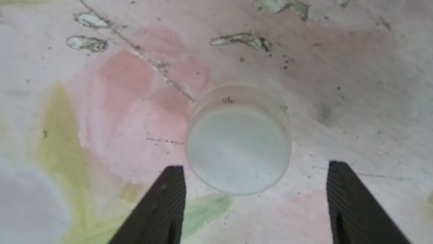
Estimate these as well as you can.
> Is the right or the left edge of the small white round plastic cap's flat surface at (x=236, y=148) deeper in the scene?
the left edge
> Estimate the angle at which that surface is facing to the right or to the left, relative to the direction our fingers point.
to the left by 4°
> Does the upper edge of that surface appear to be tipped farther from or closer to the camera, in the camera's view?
closer to the camera
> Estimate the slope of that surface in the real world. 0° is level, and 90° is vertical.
4°
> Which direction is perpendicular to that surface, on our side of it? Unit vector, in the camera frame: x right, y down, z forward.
x=-0.18, y=0.59, z=-0.79
